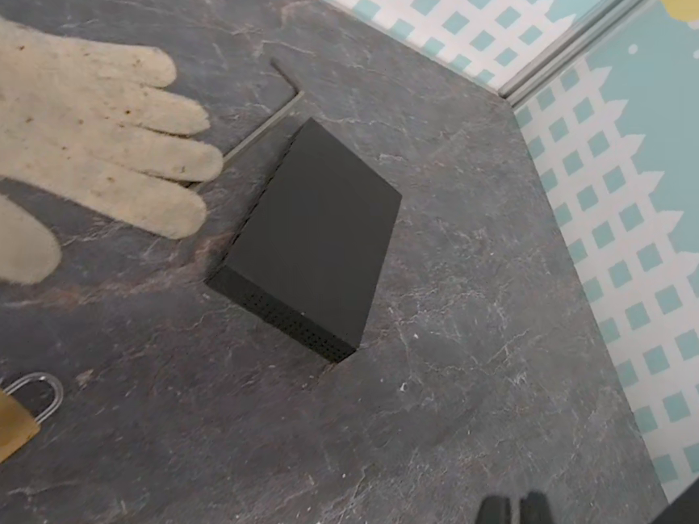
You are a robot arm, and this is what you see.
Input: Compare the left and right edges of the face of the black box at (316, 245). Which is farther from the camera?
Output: right
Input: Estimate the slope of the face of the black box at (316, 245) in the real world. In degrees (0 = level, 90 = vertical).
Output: 1°
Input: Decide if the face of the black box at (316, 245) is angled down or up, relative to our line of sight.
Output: up
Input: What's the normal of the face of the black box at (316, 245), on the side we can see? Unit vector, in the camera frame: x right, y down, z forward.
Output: (0.57, -0.44, -0.69)
